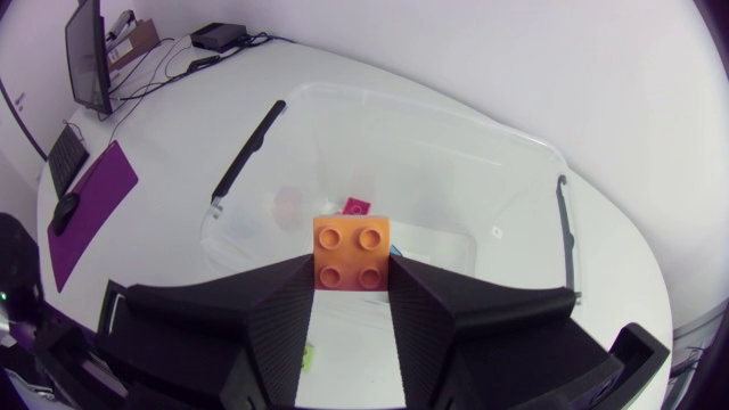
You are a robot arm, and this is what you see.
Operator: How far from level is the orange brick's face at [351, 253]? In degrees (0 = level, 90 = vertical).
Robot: 29 deg.
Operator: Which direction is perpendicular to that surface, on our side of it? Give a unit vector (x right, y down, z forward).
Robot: x=0.04, y=-0.04, z=-1.00
